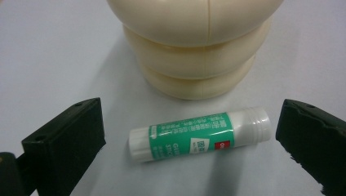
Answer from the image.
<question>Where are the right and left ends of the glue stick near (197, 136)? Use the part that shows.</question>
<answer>(270, 122) and (129, 147)</answer>
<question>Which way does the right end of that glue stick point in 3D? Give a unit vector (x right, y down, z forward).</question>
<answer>(0.98, -0.18, -0.02)</answer>
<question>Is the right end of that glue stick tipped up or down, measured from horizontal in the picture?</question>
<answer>up</answer>
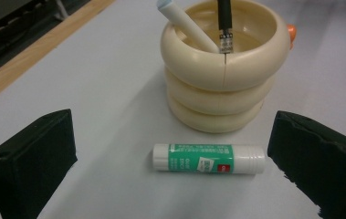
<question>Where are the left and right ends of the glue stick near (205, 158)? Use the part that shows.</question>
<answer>(152, 156) and (264, 161)</answer>
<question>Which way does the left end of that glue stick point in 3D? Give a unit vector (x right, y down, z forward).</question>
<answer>(-1.00, 0.00, 0.07)</answer>
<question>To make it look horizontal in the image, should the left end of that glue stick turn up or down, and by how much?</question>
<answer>turn it 2 degrees down</answer>
